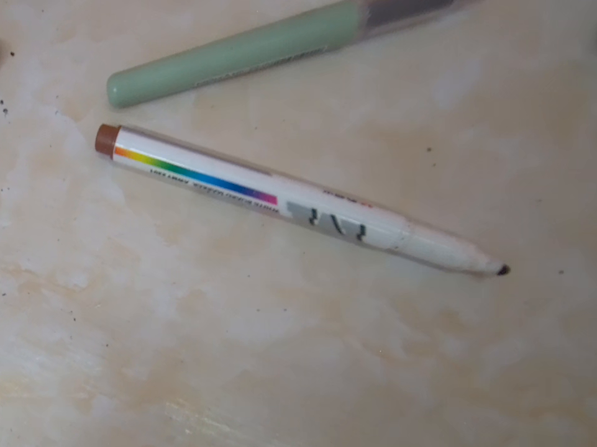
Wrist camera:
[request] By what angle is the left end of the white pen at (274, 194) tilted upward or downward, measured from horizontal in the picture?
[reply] 18° up
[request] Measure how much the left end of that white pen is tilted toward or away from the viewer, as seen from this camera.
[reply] 9° toward
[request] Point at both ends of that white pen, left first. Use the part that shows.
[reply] (96, 136) and (507, 271)
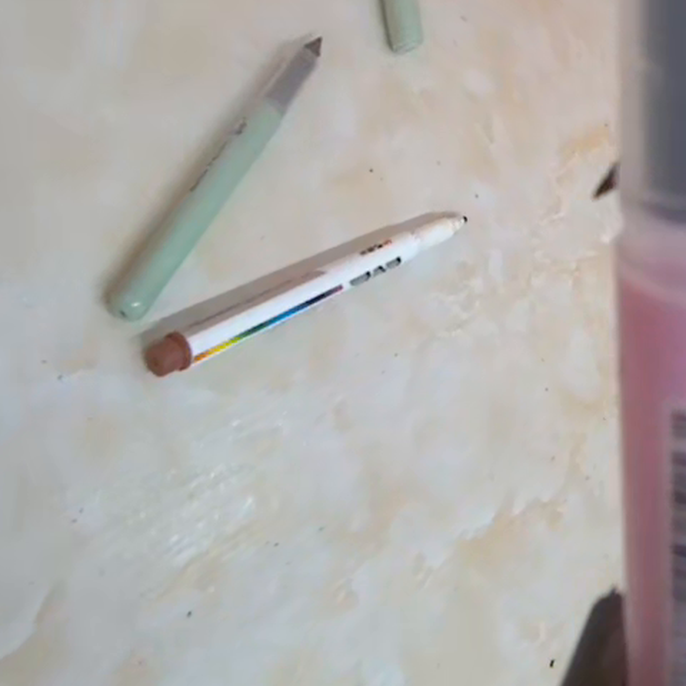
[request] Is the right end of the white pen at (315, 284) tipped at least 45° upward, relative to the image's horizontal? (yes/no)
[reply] no
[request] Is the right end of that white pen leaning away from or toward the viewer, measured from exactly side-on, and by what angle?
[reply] 40° away
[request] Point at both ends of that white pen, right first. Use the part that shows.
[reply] (464, 213) and (146, 365)
